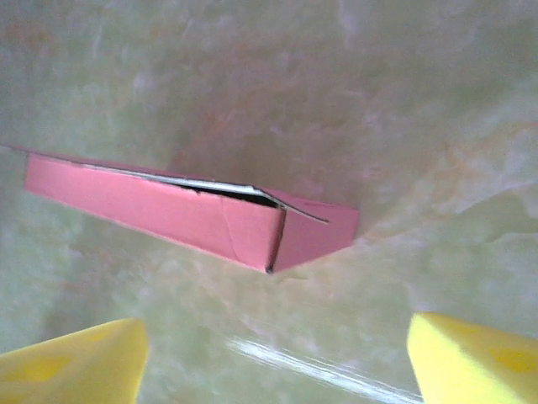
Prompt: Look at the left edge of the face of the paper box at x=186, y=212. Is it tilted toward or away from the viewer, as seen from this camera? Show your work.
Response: Normal (right, down, forward): x=-0.47, y=0.00, z=-0.89
Result: Away

